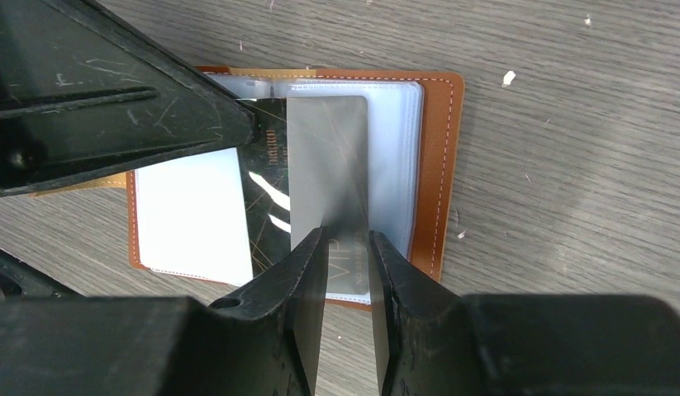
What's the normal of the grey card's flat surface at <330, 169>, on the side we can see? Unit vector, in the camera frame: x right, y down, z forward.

(-0.19, 0.26, -0.95)

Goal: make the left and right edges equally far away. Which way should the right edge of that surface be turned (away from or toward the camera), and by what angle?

turn it 13° away from the camera

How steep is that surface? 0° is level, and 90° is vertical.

10°

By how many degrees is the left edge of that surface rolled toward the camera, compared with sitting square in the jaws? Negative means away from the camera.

-9

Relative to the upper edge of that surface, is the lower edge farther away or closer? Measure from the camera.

farther away

